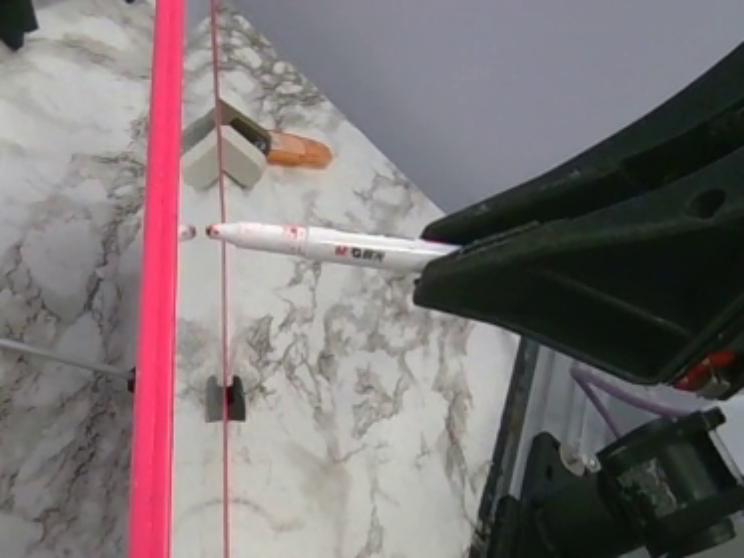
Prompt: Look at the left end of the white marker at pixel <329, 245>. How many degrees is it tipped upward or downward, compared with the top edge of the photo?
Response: Upward by 7°

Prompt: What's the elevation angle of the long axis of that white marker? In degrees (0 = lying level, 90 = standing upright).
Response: 28°

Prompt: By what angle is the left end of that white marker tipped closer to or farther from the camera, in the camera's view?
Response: Closer to the camera by 7°

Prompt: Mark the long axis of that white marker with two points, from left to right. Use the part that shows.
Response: <206, 230> and <455, 262>

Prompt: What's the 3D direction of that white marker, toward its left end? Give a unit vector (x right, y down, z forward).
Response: (-0.98, -0.14, -0.17)

